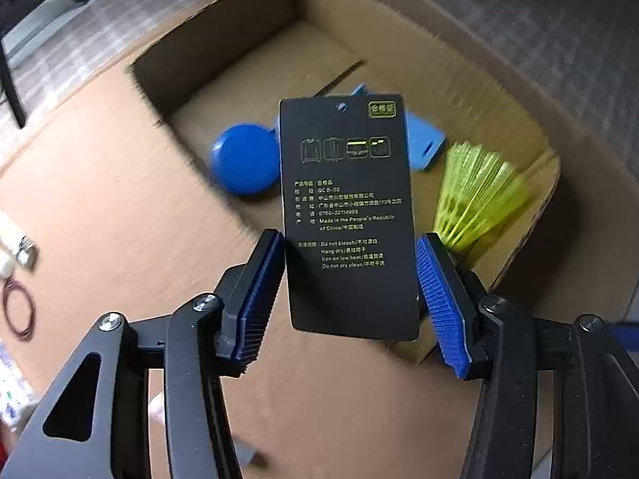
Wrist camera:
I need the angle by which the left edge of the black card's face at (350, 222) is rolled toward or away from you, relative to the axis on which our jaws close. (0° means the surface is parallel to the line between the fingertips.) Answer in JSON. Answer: {"direction": "away", "degrees": 3}
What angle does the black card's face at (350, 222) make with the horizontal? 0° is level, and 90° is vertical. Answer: 15 degrees
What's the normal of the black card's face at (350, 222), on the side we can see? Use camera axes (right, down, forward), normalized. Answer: (-0.13, 0.05, -0.99)
